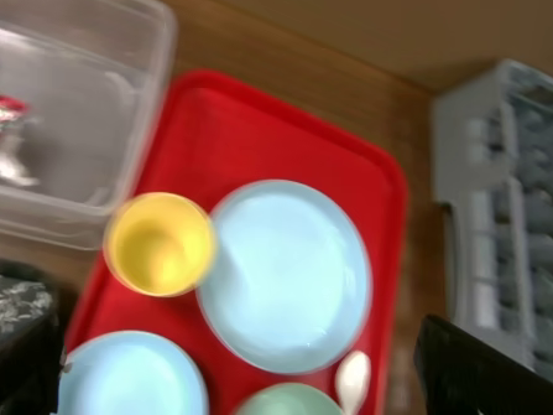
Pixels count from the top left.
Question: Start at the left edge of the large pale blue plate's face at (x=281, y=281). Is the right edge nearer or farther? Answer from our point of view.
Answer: Farther.

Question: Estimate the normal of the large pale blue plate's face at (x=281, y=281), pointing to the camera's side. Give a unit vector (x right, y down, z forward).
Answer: (0.41, -0.24, -0.88)

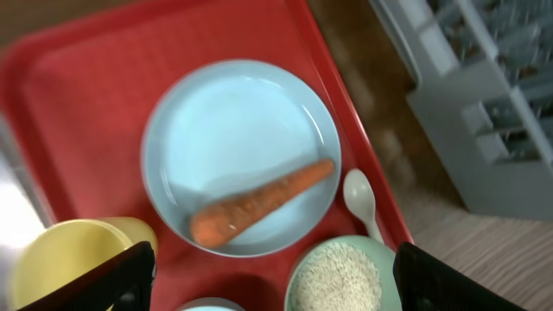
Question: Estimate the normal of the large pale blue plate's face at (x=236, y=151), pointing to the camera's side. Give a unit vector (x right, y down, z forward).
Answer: (0.16, -0.07, -0.98)

